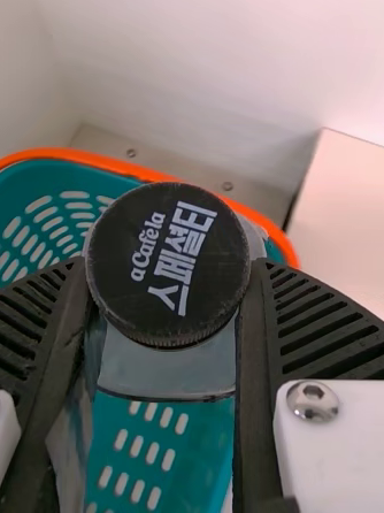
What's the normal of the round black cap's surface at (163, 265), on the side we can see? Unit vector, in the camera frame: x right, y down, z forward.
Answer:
x=0.01, y=-0.34, z=-0.94
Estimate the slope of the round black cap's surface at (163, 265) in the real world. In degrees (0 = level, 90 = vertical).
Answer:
1°
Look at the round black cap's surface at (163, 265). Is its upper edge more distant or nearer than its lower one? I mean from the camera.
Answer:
More distant
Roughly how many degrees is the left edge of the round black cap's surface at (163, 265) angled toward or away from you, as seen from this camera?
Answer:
Away from me by 3°
